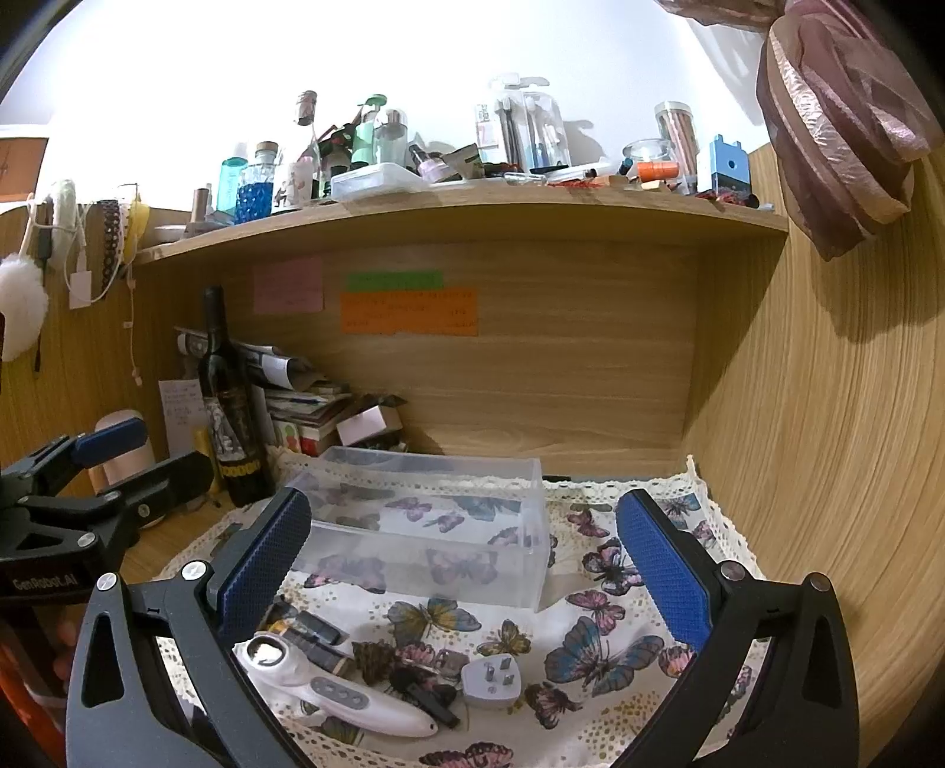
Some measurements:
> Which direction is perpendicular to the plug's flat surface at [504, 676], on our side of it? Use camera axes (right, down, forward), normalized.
x=0.05, y=-0.79, z=-0.61
